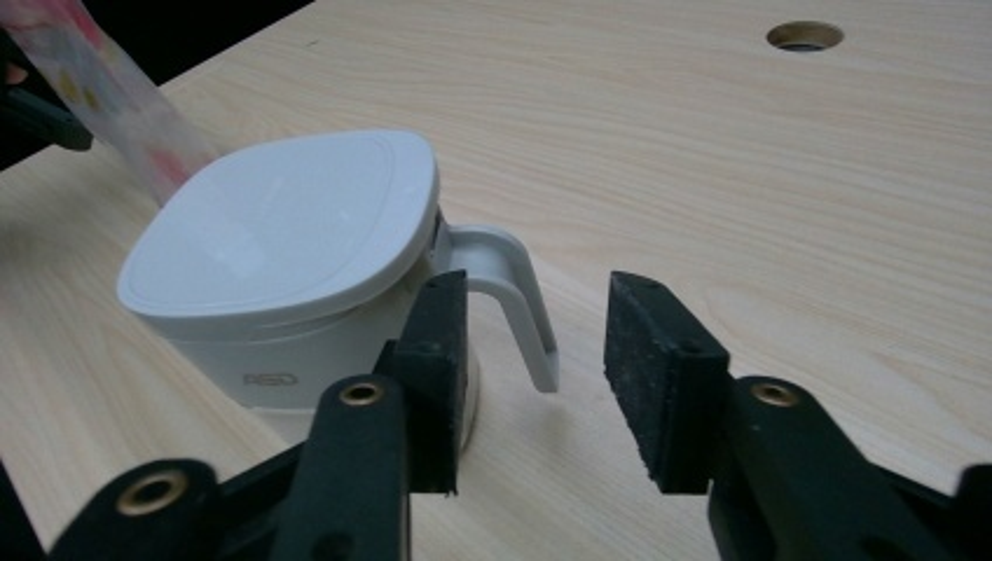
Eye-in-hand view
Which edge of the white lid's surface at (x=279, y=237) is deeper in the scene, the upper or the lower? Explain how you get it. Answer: Normal (right, down, forward): (-0.17, -0.65, -0.74)
Result: Upper.
